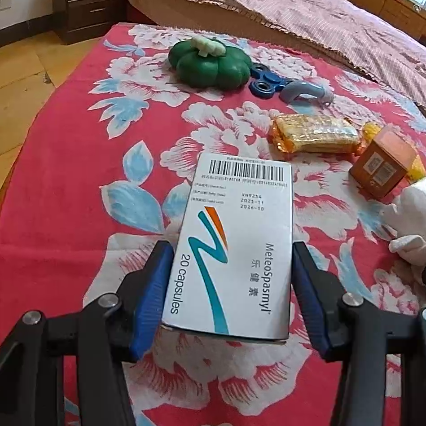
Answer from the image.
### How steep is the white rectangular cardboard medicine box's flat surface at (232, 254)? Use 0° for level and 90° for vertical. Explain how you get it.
Normal (right, down, forward): (-0.02, -0.49, -0.87)
Up: (0.20, -0.53, -0.82)
Result: 13 degrees

